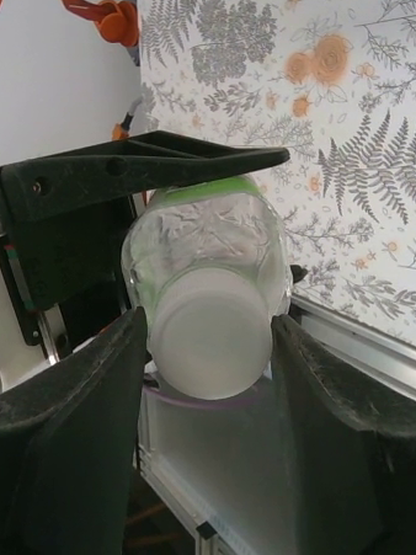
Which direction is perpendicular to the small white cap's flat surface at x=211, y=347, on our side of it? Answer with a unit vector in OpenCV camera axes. x=-0.04, y=0.26, z=-0.97
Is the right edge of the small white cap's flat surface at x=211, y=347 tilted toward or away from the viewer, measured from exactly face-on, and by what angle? 2 degrees toward.
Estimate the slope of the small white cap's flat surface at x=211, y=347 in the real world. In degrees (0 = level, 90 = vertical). 51 degrees.
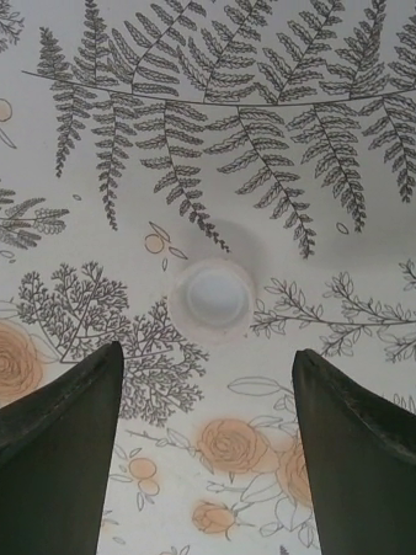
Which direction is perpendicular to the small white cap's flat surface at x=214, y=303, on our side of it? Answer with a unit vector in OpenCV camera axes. x=-0.18, y=0.27, z=-0.94
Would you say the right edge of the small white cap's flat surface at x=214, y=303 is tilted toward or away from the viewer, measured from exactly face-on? Toward.
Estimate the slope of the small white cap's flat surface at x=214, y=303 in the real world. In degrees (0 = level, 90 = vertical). 0 degrees.
